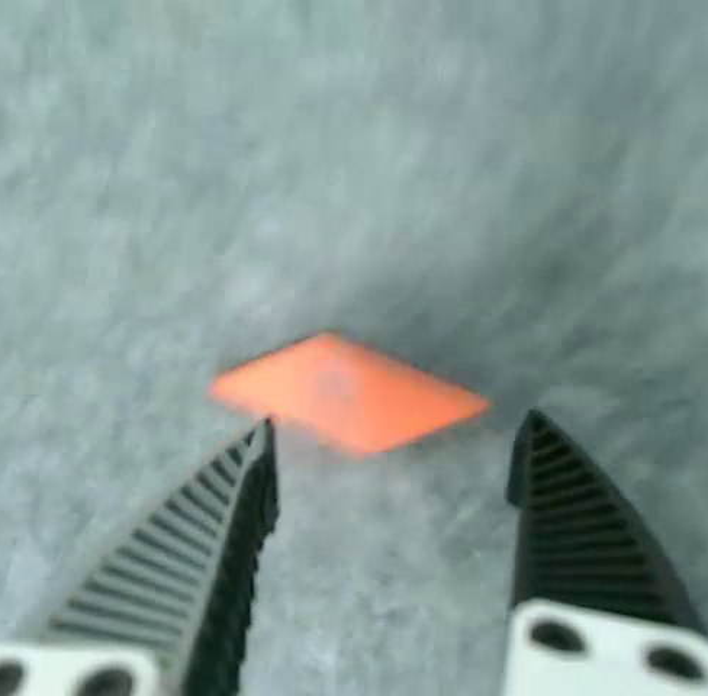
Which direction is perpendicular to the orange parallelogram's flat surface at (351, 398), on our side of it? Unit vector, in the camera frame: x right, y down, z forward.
x=-0.05, y=-0.02, z=-1.00
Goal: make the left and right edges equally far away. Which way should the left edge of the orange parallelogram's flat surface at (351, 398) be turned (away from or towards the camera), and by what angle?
Turn it towards the camera by 3 degrees
